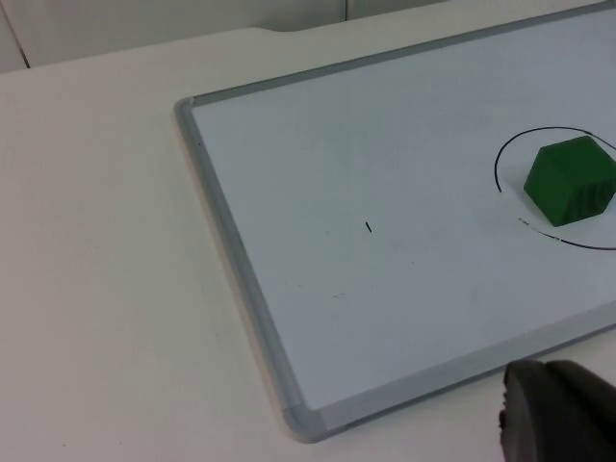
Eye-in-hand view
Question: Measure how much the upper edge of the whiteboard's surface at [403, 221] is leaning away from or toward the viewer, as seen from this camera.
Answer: away from the viewer by 43°

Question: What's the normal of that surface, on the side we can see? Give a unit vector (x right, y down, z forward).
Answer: [-0.02, -0.66, -0.75]

